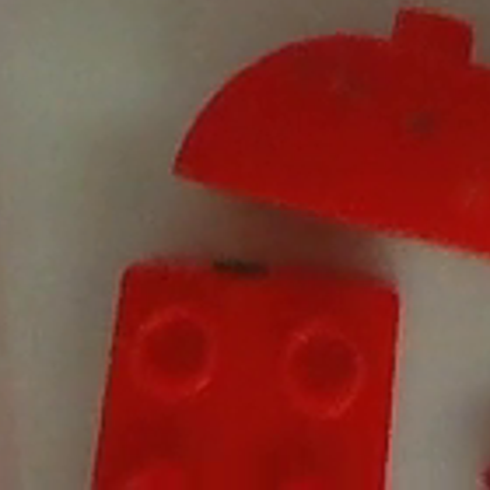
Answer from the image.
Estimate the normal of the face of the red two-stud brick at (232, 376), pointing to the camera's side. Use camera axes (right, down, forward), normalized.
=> x=-0.04, y=0.05, z=-1.00
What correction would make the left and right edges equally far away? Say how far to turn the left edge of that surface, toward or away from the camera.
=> Turn it 3 degrees toward the camera.
